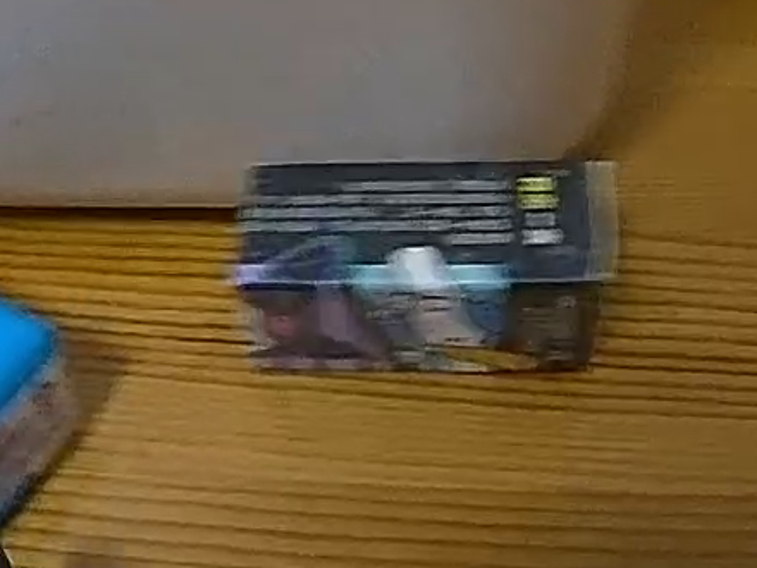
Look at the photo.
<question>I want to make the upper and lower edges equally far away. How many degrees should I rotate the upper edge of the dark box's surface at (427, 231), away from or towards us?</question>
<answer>Turn it towards us by 38 deg</answer>
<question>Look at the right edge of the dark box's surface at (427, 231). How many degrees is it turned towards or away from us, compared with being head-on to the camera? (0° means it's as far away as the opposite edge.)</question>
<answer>Towards us by 1 deg</answer>
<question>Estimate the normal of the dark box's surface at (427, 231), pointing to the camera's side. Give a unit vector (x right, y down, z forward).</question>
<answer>x=-0.04, y=-0.59, z=-0.81</answer>
